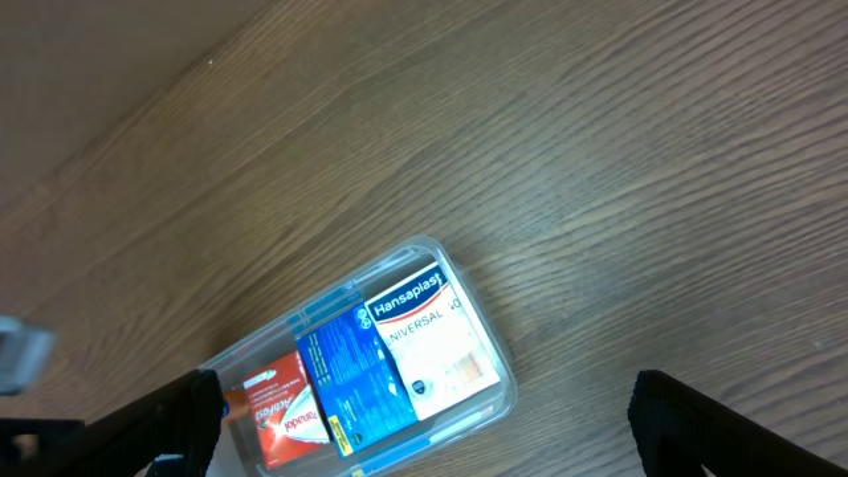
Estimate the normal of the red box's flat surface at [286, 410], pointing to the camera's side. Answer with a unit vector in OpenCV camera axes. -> (-0.30, -0.15, -0.94)
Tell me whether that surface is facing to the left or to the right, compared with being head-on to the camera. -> Left.
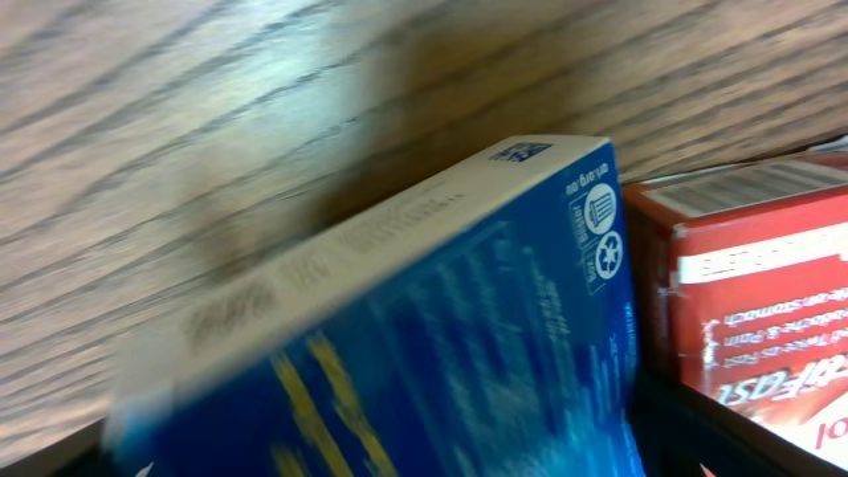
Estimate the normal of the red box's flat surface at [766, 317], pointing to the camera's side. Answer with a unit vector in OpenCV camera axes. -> (0.12, 0.30, -0.95)
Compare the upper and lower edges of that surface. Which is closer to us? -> Upper.
